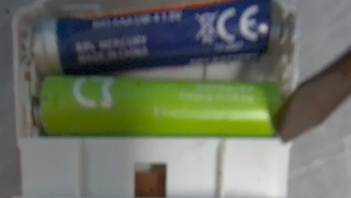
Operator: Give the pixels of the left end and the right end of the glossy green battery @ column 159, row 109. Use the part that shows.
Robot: column 38, row 110 and column 281, row 107
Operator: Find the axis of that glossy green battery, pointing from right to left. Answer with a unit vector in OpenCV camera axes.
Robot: [-1.00, 0.00, -0.02]
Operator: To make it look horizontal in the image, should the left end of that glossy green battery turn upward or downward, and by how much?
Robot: turn it up by 1°
